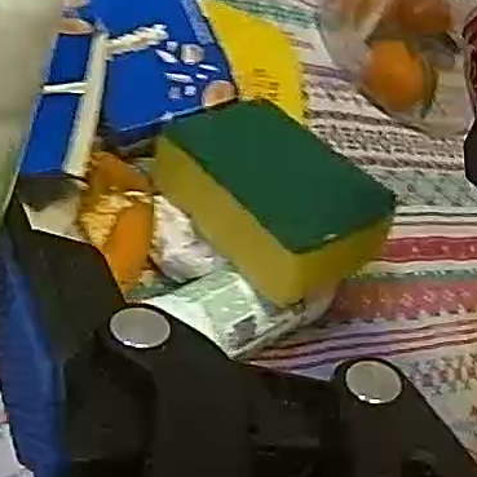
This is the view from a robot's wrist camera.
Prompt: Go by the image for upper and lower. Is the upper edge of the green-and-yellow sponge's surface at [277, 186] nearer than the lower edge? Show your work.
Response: Normal (right, down, forward): (0.21, -0.74, -0.63)
Result: Nope

